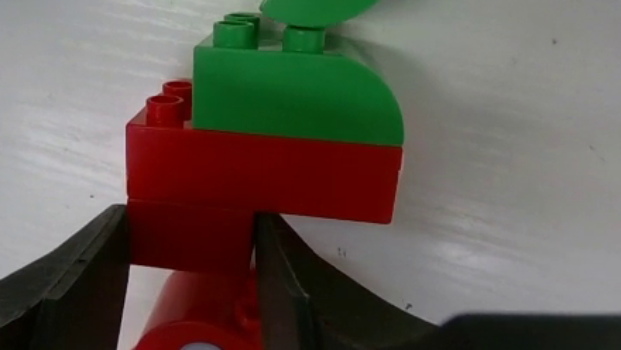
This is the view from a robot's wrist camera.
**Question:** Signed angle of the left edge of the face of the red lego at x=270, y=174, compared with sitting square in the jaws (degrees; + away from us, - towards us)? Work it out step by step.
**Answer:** Normal (right, down, forward): (-0.01, 0.38, -0.92)
Line between the fingertips: (0.99, 0.00, 0.17)
Result: 9

